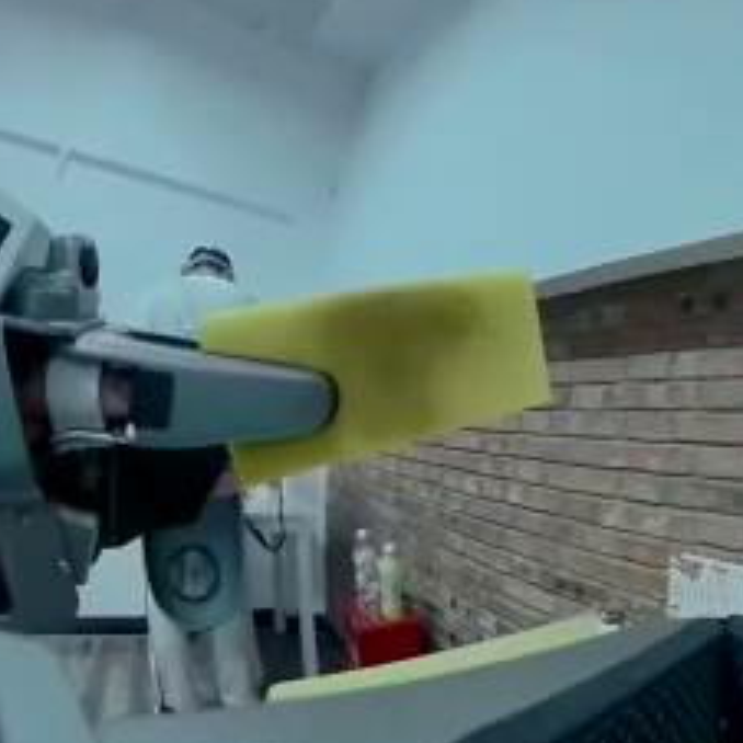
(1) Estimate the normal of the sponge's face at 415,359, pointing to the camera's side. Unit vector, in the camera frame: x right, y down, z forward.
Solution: (0.06, 0.05, -1.00)
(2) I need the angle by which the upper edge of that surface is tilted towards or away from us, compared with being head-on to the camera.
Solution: 2° towards us.
